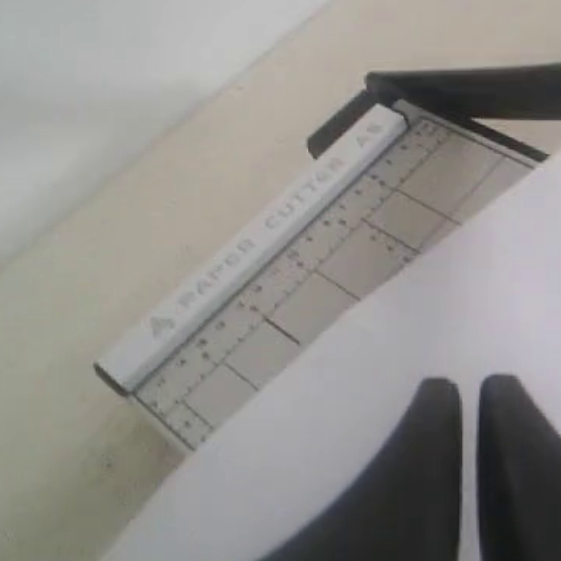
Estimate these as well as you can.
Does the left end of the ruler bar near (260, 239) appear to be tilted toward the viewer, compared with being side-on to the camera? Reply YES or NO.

YES

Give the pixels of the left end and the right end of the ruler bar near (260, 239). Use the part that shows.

(107, 380) and (398, 111)

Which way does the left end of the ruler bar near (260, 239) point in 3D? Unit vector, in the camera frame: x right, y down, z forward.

[-0.70, 0.70, -0.15]

